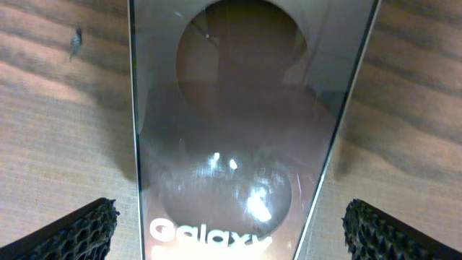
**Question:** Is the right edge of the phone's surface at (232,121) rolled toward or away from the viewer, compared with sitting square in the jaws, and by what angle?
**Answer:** toward by 1°

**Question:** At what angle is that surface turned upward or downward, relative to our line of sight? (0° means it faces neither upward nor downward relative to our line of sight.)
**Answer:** down by 22°

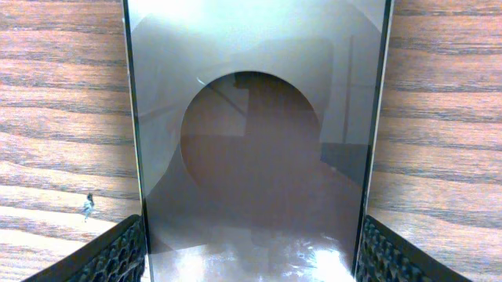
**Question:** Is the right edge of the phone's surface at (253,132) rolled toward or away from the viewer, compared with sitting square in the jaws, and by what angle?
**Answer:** toward by 1°

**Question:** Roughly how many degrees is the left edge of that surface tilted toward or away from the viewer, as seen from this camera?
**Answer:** away by 1°

